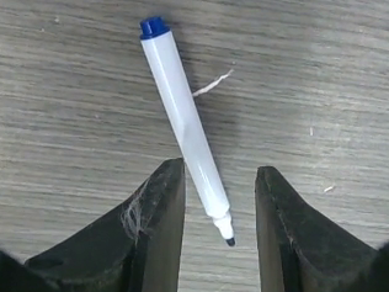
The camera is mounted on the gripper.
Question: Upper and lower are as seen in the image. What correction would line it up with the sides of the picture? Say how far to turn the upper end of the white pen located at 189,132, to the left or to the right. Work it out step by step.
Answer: Ends: upper 148,18; lower 231,246
Result: Turn it 20° to the right.

